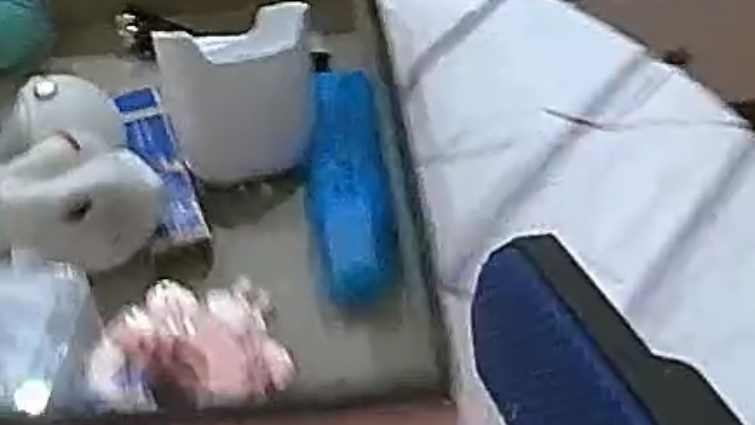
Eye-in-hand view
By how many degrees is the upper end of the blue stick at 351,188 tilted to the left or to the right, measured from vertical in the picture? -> to the left by 5°
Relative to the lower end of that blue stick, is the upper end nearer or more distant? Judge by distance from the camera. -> more distant
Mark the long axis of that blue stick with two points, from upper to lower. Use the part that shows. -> 339,63 and 359,312
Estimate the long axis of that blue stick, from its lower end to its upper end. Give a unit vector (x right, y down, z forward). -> x=-0.09, y=-0.76, z=0.65
